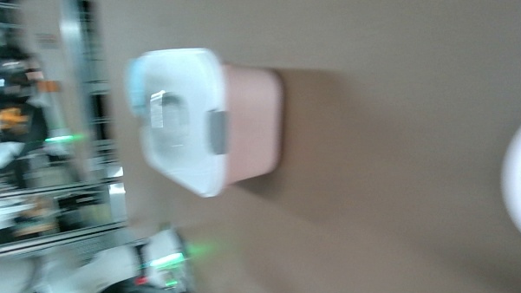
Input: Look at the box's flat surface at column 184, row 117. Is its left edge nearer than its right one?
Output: Nope
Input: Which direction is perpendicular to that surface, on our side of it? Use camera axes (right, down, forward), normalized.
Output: (-0.80, 0.08, -0.60)
